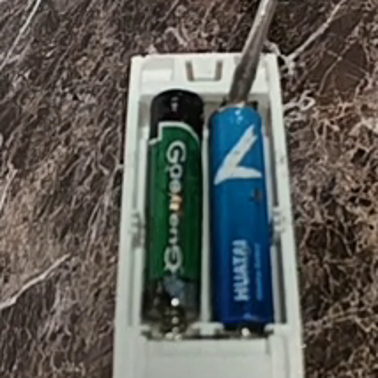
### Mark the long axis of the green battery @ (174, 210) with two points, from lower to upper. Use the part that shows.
(173, 331) and (176, 90)

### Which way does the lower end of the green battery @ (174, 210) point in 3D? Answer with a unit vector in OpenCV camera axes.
(0.00, 0.85, -0.53)

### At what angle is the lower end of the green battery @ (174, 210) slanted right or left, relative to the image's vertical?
Left by 1 degree.

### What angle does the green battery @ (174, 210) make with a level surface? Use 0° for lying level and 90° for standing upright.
2 degrees.

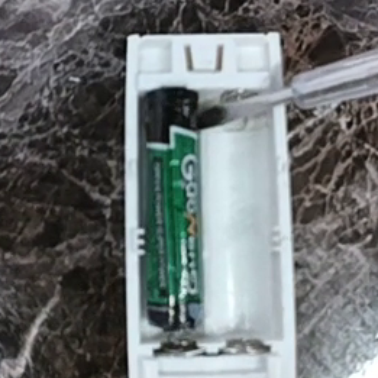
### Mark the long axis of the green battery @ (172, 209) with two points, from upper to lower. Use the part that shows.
(171, 88) and (175, 329)

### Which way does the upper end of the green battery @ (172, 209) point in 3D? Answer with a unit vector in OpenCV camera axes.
(-0.02, -1.00, 0.10)

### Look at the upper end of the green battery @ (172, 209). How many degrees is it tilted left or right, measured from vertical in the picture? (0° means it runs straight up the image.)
Left by 1 degree.

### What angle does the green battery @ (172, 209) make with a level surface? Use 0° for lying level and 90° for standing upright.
4 degrees.

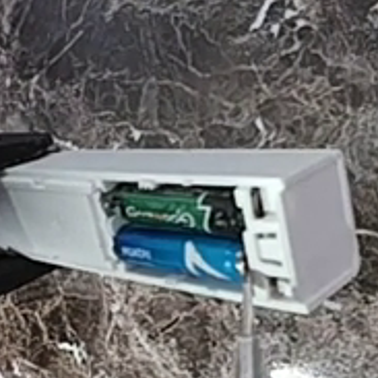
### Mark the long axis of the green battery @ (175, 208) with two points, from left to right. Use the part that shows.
(105, 201) and (244, 216)

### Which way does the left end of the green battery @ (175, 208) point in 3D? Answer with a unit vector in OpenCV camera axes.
(-0.70, -0.05, 0.71)

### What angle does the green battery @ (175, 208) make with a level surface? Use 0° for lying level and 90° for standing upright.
2 degrees.

